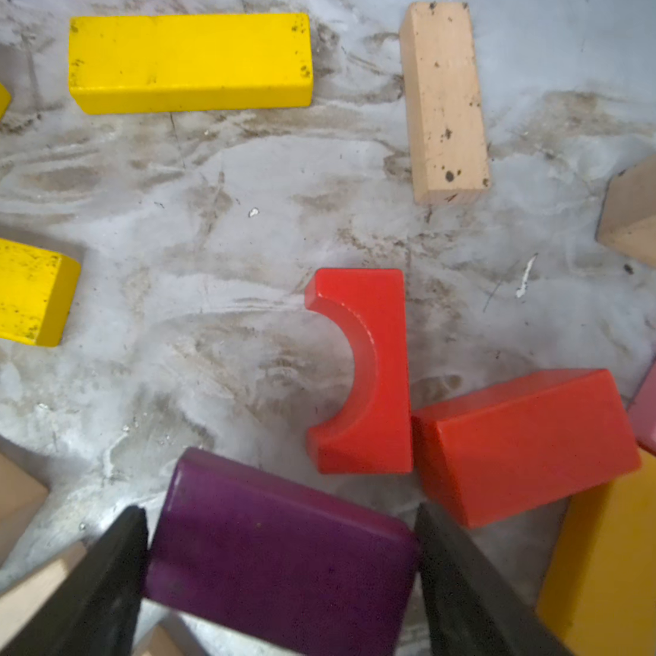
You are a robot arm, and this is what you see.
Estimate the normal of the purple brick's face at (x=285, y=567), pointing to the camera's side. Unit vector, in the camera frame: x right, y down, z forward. (0.09, -0.07, -0.99)
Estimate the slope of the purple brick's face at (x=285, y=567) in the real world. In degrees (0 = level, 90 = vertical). 5°.
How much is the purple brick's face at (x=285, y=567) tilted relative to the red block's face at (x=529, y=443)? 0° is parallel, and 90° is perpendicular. 4°.
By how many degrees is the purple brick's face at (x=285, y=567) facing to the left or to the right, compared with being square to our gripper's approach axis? 1° to the left.
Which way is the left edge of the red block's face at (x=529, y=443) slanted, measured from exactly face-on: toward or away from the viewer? Toward the viewer.
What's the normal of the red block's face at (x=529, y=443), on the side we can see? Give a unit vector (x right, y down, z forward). (0.16, -0.11, -0.98)
